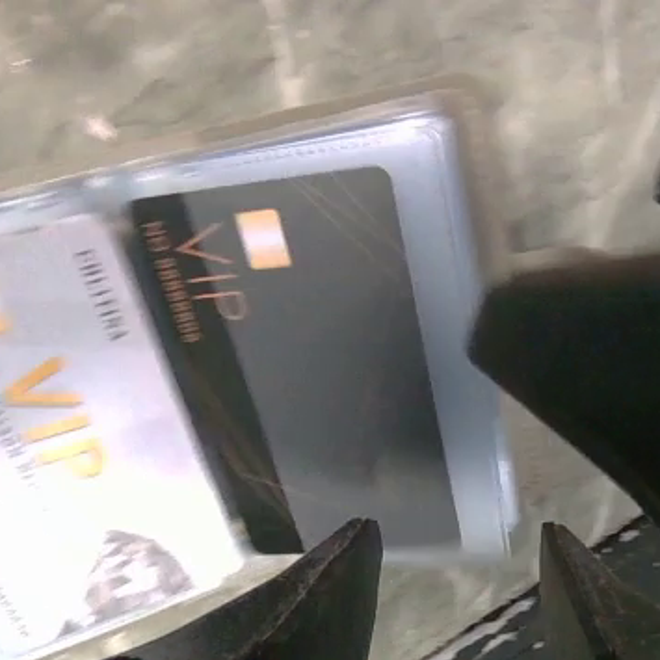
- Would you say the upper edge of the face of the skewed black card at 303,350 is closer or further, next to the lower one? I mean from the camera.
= closer
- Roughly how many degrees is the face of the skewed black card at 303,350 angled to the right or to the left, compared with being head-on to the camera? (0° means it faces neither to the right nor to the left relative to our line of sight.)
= to the right by 1 degree
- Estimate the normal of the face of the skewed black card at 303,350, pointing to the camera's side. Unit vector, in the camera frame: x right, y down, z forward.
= x=0.05, y=0.31, z=-0.95
